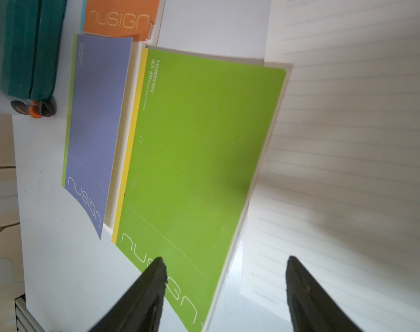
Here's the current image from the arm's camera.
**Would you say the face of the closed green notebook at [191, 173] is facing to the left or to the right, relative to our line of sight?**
left

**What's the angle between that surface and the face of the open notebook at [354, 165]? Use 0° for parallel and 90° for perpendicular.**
0°

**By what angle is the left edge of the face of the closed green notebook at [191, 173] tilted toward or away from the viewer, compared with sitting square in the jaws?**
away by 29°

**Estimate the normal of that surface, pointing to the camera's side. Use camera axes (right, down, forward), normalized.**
(-0.53, 0.06, -0.85)

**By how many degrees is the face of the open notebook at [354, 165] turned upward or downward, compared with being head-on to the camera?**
down by 3°

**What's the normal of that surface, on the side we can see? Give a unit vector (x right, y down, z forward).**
(-0.53, 0.06, -0.85)

